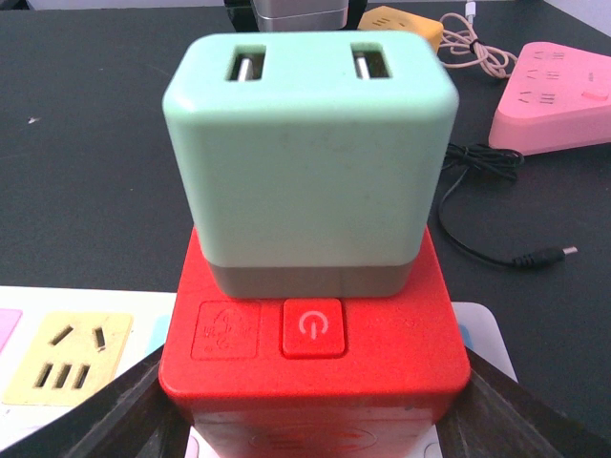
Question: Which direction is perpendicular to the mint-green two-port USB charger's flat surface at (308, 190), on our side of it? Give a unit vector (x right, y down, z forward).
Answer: (0.02, 0.70, -0.71)

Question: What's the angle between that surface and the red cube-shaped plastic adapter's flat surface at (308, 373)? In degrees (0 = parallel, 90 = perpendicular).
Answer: 87 deg

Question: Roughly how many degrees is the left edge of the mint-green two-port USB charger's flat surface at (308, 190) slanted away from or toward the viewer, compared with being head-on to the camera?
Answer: 2 deg toward the viewer

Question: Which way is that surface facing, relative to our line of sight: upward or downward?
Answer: downward

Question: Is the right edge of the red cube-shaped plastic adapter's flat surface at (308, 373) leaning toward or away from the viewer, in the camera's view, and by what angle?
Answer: 0 deg

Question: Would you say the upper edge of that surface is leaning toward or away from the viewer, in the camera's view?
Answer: away from the viewer

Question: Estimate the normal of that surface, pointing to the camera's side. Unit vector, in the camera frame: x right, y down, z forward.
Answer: (-0.01, -0.67, -0.74)

